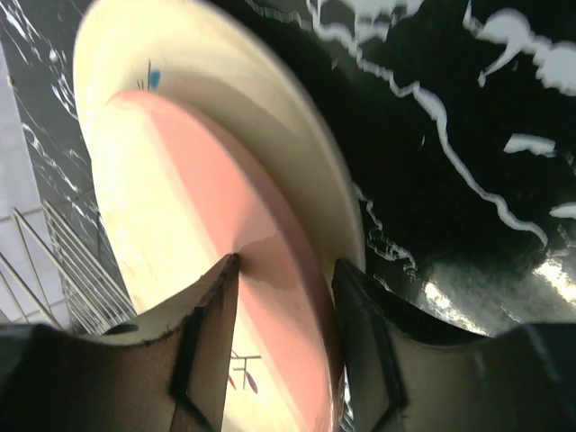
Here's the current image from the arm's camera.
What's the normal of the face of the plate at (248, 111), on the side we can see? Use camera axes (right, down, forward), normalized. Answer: (-0.59, 0.45, -0.66)
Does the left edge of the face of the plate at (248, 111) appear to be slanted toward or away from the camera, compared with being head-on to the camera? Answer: Away from the camera.
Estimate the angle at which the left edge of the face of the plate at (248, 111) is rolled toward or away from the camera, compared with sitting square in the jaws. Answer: 36 deg away from the camera.
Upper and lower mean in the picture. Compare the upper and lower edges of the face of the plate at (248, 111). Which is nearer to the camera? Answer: The upper edge.
